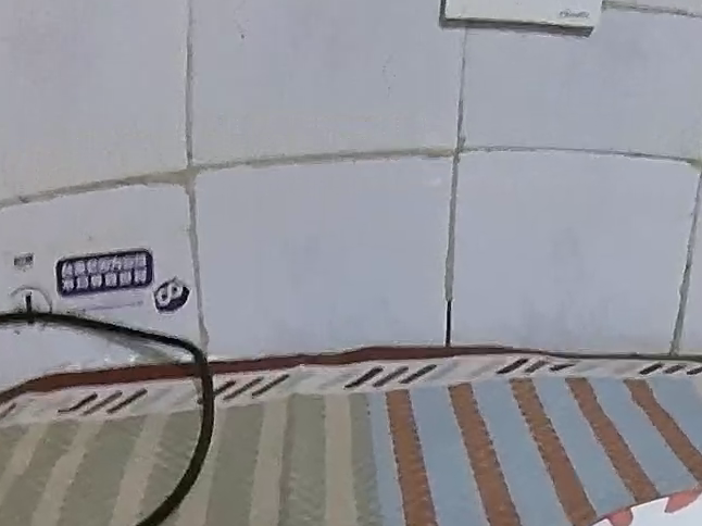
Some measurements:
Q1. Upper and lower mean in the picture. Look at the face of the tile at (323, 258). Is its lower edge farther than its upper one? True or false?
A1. True.

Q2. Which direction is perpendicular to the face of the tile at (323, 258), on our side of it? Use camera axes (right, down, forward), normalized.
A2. [0.02, 0.25, -0.97]

